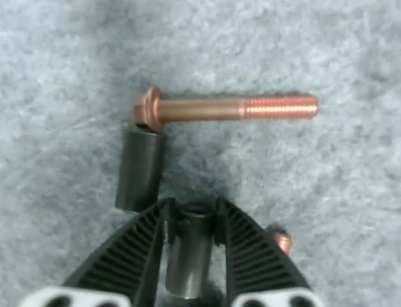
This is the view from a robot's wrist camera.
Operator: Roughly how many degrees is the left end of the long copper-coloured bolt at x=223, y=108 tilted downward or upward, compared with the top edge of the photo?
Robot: down by 2 degrees
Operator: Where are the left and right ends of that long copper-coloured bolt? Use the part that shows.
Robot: x=132, y=112 and x=318, y=104
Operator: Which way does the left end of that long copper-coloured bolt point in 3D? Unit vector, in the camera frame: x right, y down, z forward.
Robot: (-0.98, 0.01, 0.20)
